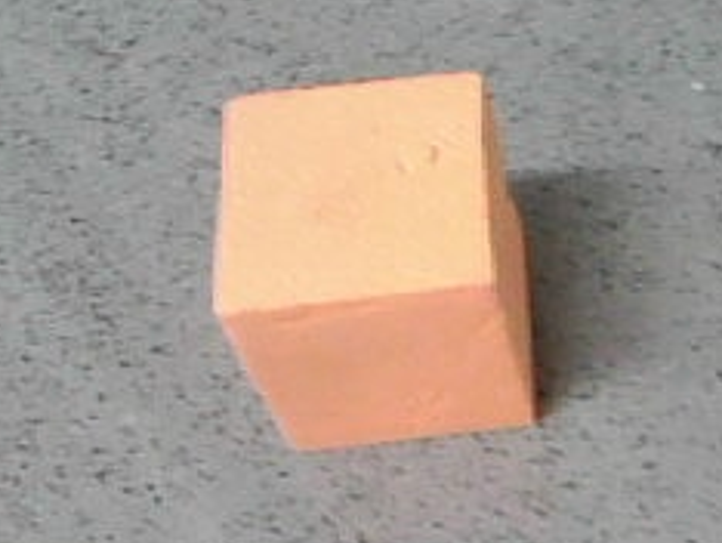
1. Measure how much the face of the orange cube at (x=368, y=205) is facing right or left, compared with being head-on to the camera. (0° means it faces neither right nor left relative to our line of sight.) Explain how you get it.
Normal (right, down, forward): [-0.22, -0.56, -0.80]
Result: Left by 15°
